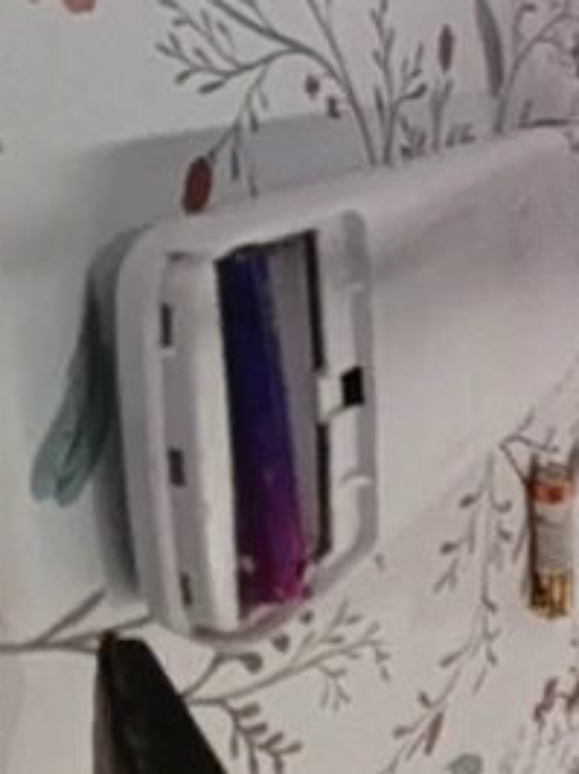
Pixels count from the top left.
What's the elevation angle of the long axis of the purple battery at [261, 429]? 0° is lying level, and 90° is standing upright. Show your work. Ends: lower [279, 608]; upper [237, 251]
Axis, upper to lower (right, down, forward): (0.12, 0.95, 0.28)
Up: (0.82, 0.11, -0.55)
Result: 3 degrees
